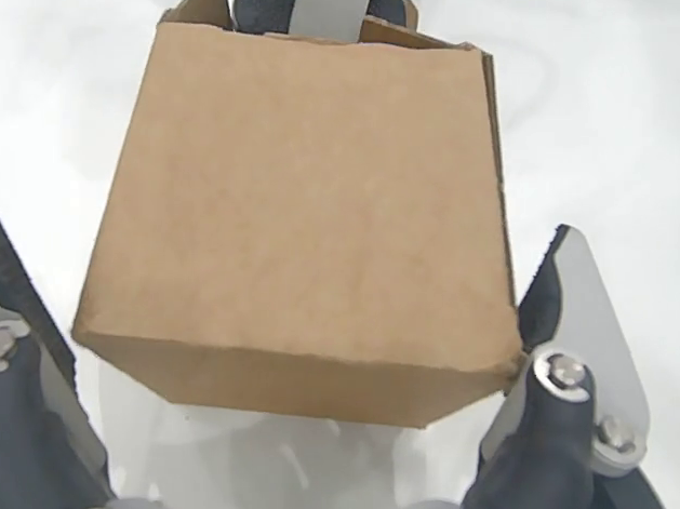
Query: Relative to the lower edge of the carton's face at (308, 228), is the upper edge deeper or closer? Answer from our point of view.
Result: Deeper
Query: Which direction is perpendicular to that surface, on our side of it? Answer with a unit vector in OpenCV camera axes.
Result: [0.09, -0.42, -0.90]
